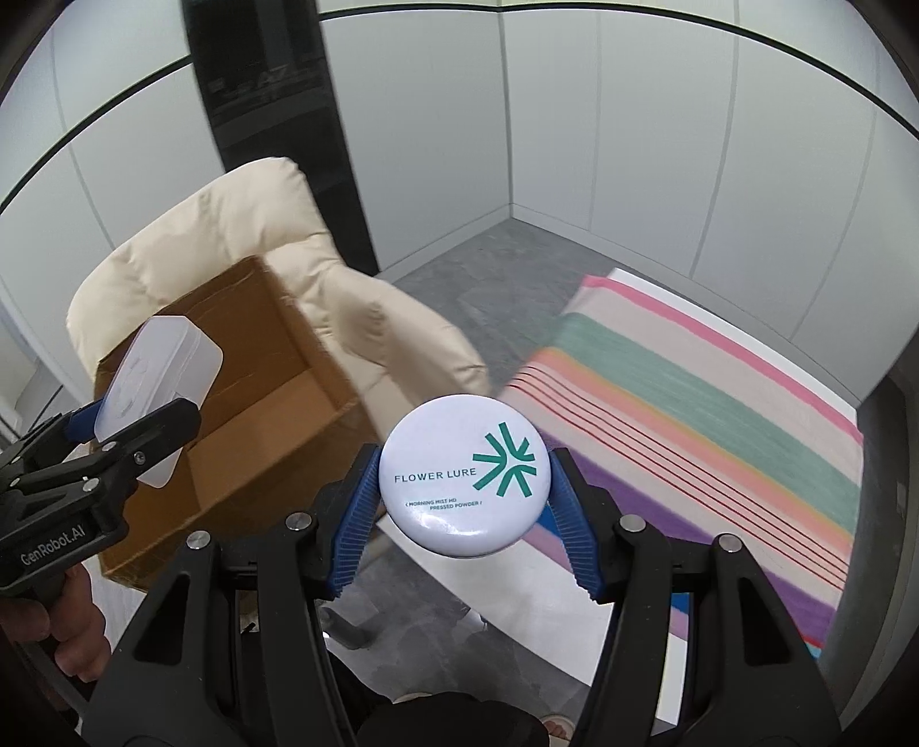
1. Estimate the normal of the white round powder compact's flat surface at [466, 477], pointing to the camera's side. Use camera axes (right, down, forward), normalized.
x=-0.04, y=-0.53, z=-0.85
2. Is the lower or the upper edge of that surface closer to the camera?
lower
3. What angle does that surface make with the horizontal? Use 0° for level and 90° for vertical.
6 deg
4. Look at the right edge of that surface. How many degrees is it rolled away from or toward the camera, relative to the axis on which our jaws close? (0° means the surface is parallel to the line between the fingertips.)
2 deg toward
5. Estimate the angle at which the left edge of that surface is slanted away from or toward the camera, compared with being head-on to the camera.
1 deg away
